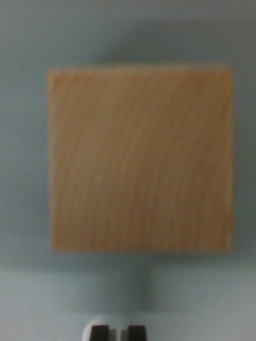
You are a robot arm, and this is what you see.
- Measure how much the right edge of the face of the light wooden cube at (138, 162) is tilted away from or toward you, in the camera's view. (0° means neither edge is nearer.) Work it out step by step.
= Normal (right, down, forward): (0.02, 0.08, -1.00)
Result: 2° away
